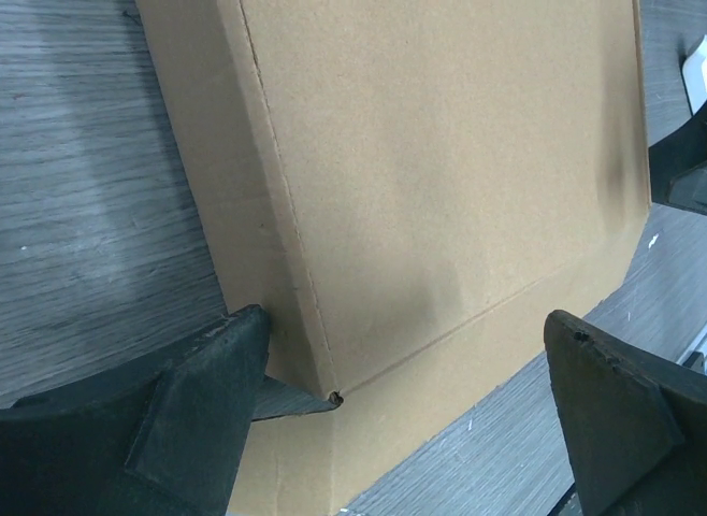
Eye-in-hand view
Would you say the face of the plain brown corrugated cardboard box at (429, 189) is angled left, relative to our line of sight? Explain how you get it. Normal (right, down, forward): x=0.58, y=0.04, z=-0.81
Result: nope
